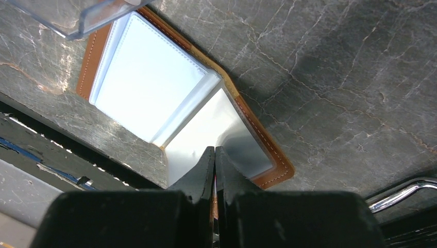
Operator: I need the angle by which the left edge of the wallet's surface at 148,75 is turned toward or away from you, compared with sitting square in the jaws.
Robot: away by 17°
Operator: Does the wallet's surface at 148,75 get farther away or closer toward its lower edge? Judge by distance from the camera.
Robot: farther away
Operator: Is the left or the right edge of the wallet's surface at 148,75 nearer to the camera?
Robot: right
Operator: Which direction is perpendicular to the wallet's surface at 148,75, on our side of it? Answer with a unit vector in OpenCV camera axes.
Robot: x=-0.29, y=0.59, z=-0.75
